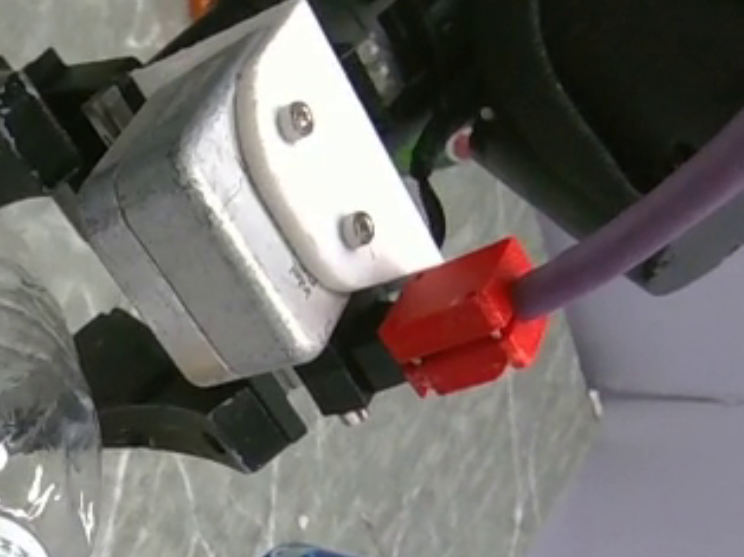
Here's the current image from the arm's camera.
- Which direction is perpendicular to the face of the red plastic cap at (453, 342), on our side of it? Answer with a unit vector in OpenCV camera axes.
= x=-0.27, y=0.49, z=-0.83
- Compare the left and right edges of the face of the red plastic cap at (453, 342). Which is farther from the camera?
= the left edge
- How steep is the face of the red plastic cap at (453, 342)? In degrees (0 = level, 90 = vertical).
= 74 degrees
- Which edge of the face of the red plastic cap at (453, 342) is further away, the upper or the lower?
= the lower edge
